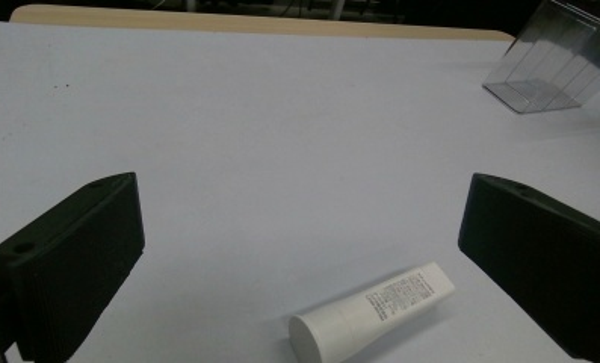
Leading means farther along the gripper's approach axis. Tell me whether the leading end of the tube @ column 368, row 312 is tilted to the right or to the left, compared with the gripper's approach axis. right
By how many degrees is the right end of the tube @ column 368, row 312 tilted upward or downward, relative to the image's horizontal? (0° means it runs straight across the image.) 26° up
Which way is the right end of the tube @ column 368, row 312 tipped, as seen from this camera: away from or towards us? away
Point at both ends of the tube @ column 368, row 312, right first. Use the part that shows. column 447, row 274 and column 292, row 349
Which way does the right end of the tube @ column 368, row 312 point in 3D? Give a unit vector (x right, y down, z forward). [0.84, -0.17, 0.51]
